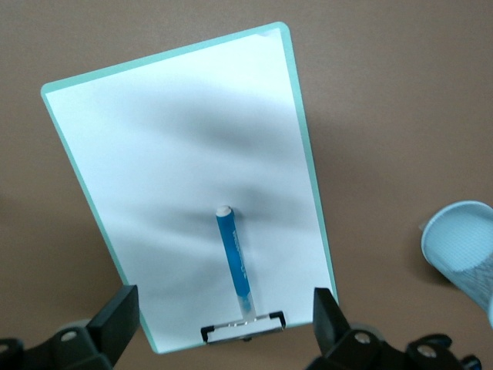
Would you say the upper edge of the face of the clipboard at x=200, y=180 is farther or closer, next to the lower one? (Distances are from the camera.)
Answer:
Closer
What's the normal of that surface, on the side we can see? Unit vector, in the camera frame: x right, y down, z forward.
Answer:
[0.01, 0.29, -0.96]
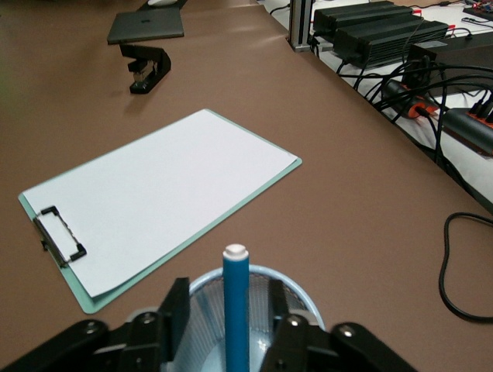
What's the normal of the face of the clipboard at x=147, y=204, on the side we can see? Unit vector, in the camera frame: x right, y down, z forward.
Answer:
[-0.03, -0.74, -0.67]
